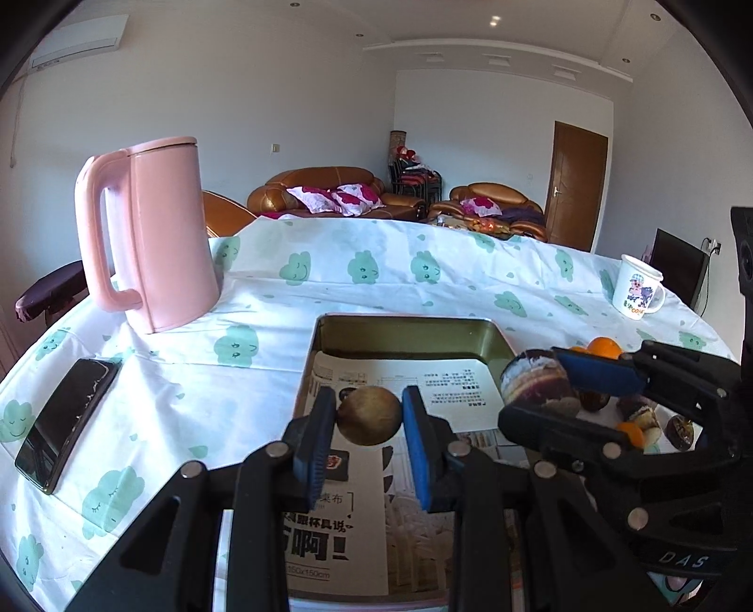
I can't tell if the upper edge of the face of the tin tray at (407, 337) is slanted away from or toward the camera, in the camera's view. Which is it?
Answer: toward
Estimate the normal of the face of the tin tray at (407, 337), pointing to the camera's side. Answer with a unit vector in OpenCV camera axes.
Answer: x=0.02, y=0.50, z=-0.87
